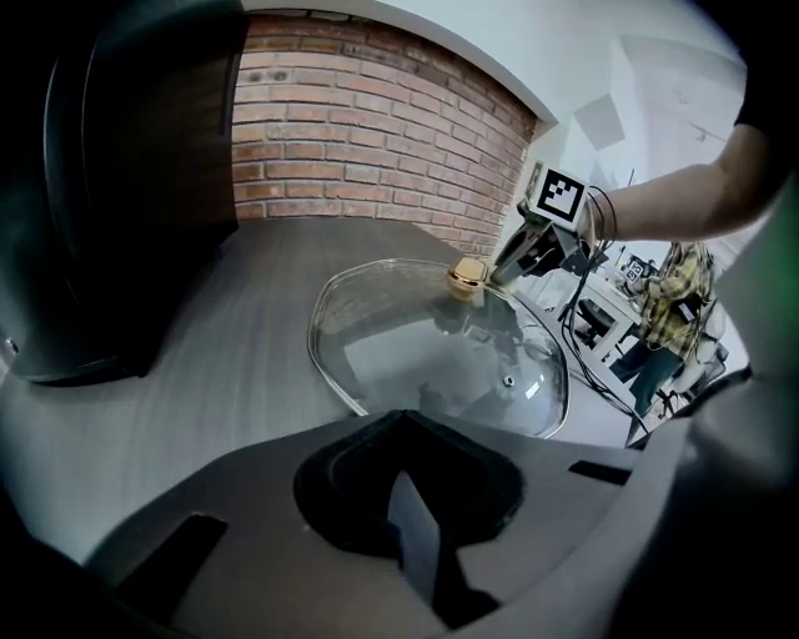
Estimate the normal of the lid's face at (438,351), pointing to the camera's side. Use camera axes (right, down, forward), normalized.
(0.15, -0.77, -0.62)
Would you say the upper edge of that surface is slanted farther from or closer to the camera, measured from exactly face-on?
Farther from the camera
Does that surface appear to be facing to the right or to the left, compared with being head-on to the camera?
To the right
